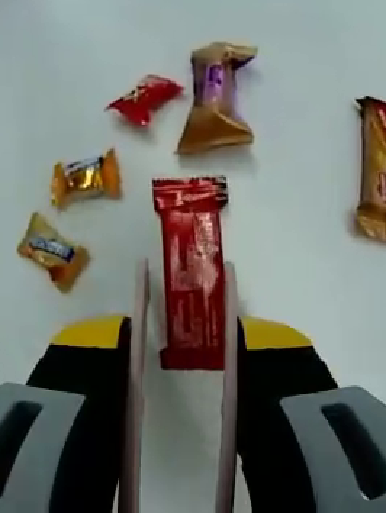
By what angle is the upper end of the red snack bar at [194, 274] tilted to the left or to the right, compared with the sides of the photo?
2 degrees to the left

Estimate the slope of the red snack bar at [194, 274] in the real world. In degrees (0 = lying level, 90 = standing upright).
2 degrees

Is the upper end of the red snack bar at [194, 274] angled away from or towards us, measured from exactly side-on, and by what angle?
3 degrees away from us

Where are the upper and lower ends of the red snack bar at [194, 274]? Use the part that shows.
[190, 177] and [197, 370]

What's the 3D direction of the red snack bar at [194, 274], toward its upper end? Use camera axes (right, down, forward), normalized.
(-0.04, -0.99, 0.11)

